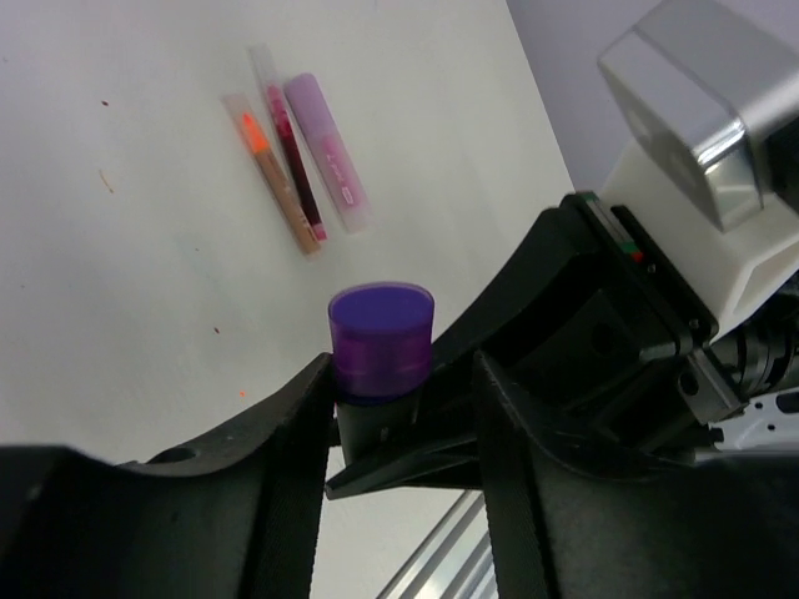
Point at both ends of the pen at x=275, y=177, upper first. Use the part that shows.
x=232, y=95 and x=313, y=252
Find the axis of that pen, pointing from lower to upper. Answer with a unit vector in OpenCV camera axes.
(-0.44, -0.88, -0.16)
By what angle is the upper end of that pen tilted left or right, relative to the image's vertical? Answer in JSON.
{"direction": "left", "degrees": 27}
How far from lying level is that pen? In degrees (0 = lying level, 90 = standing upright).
1°.
